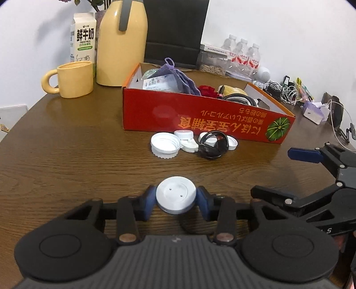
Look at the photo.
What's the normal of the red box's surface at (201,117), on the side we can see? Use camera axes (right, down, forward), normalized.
[0.11, 0.65, -0.76]
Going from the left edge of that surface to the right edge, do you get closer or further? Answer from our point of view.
Further.
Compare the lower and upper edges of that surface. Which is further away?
Lower.
